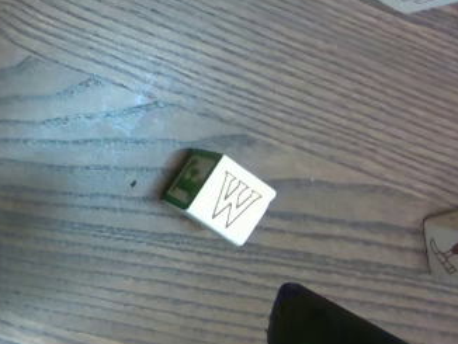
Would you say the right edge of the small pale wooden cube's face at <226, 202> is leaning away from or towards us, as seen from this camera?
Away from us
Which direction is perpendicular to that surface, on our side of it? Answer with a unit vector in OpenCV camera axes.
[0.48, 0.12, -0.87]
